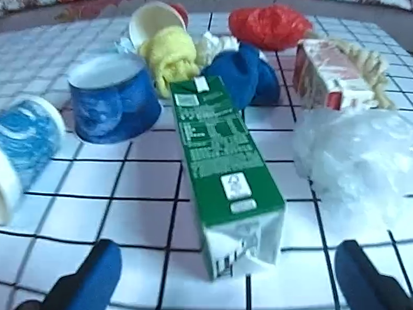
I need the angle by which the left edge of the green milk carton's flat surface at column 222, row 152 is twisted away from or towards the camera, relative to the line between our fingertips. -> 2 degrees away.
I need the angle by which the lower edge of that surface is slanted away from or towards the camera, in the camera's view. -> 51 degrees towards.
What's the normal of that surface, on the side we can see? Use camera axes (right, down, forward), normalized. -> [-0.06, -0.77, -0.63]
